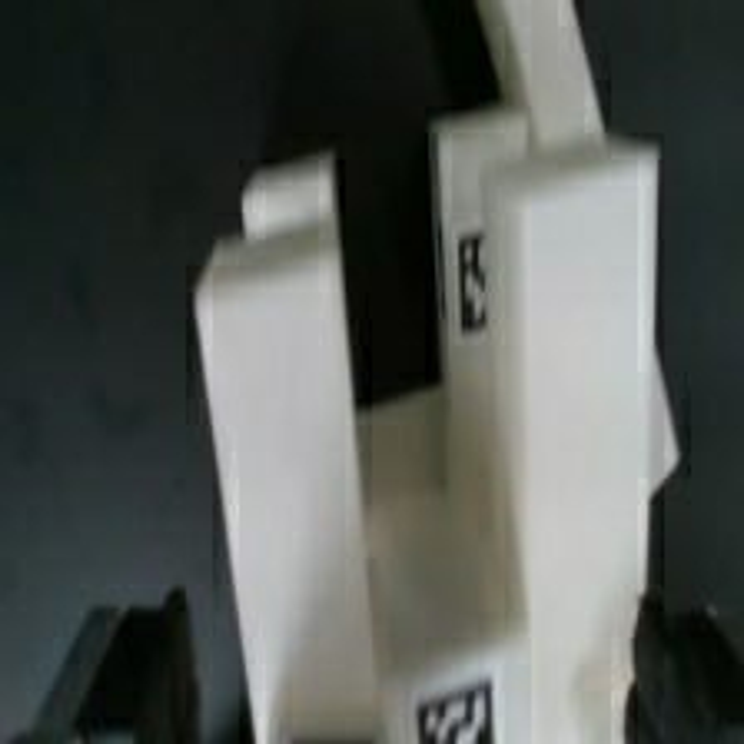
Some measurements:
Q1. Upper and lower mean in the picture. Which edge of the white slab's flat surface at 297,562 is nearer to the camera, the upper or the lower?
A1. upper

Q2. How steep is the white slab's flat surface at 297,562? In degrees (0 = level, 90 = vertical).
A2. 5°

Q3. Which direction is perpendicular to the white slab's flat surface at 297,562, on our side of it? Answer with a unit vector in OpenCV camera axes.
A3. x=0.06, y=0.24, z=-0.97

